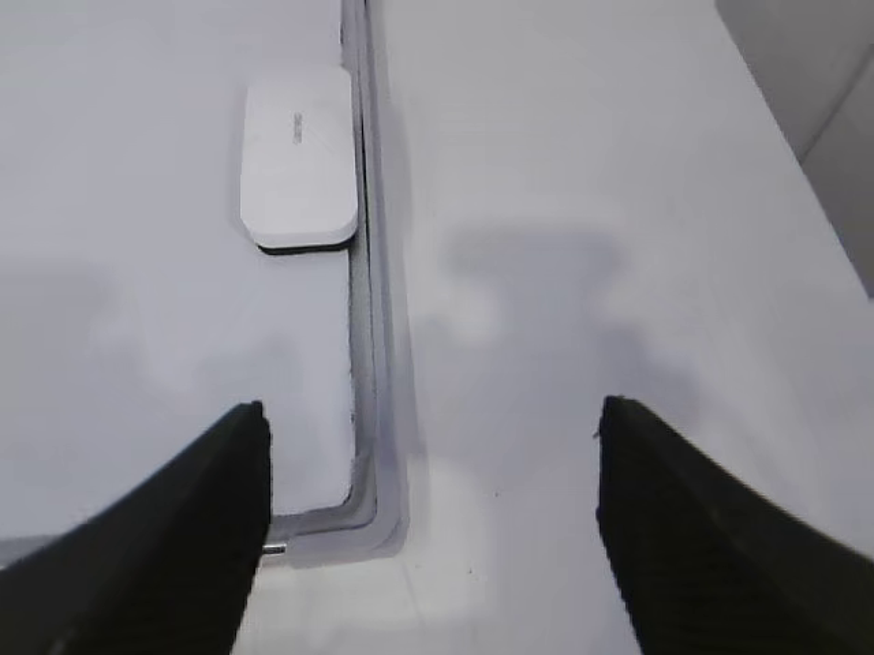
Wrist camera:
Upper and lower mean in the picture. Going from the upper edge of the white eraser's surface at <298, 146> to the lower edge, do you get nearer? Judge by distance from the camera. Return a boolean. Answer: True
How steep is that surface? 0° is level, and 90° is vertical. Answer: 4 deg.
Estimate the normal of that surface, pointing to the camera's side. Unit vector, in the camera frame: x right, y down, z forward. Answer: [0.00, -0.56, -0.83]
